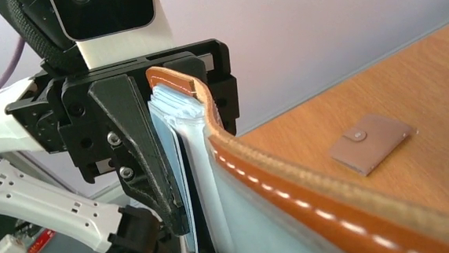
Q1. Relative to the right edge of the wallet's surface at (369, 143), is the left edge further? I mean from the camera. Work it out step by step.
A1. Normal (right, down, forward): (-0.42, -0.68, -0.60)
Result: yes

